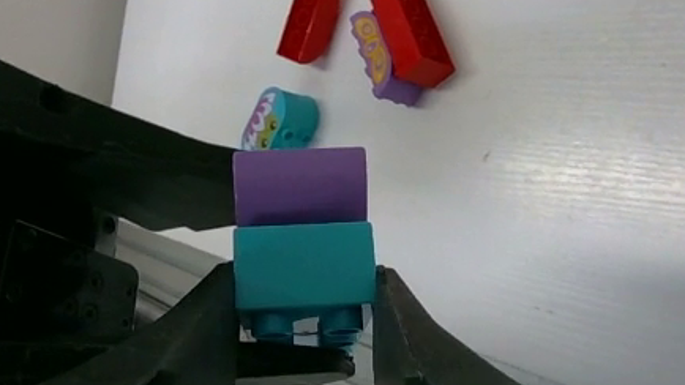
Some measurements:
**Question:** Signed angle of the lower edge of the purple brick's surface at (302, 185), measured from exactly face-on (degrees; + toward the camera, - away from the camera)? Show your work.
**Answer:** Normal (right, down, forward): (0.09, 0.05, -0.99)
Result: -2

